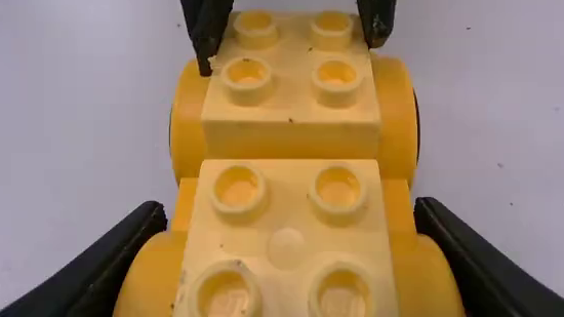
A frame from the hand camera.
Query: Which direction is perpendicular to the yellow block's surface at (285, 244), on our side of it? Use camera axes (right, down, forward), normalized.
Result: x=-0.03, y=-0.54, z=-0.84
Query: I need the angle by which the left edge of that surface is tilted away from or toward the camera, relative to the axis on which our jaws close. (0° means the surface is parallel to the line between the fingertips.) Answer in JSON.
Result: {"direction": "none", "degrees": 0}
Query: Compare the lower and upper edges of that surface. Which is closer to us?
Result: lower
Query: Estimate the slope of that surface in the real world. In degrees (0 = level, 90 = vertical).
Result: 2°
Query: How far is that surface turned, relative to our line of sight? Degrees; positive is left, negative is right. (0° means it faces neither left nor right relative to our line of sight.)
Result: 2
